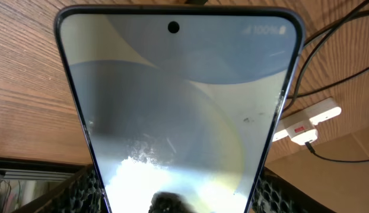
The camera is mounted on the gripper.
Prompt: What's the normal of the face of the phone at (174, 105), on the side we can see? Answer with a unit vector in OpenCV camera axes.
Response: (-0.05, 0.52, -0.85)

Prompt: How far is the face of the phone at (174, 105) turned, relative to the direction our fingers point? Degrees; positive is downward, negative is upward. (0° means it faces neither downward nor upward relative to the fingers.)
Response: 5

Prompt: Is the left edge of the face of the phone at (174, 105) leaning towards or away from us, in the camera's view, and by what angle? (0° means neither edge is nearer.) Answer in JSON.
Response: {"direction": "away", "degrees": 6}

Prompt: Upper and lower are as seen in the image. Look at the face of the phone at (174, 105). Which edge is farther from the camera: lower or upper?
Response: Lower

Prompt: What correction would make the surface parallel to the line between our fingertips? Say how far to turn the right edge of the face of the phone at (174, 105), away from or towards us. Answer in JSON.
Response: {"turn": "away", "degrees": 4}

